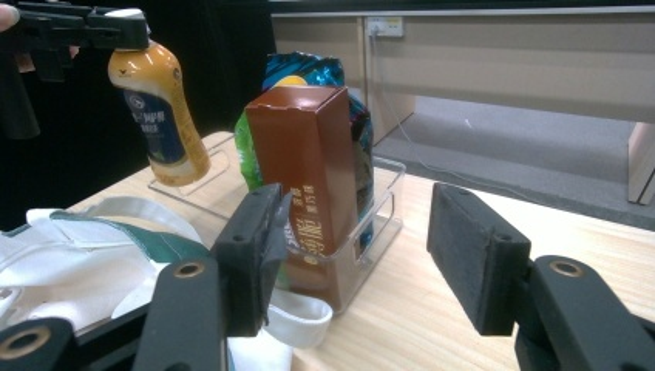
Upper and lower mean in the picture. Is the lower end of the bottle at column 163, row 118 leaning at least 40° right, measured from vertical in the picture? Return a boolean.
false

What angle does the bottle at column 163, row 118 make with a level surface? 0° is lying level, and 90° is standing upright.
88°

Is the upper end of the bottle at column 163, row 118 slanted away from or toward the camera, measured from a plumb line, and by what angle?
away by 2°

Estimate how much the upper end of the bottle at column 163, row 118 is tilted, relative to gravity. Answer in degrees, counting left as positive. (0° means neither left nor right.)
0

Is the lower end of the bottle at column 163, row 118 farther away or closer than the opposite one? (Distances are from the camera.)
farther away

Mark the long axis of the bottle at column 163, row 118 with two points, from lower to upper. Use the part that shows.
column 188, row 184 and column 134, row 43

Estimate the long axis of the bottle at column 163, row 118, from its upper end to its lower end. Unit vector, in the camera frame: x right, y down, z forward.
[0.11, 0.85, 0.52]

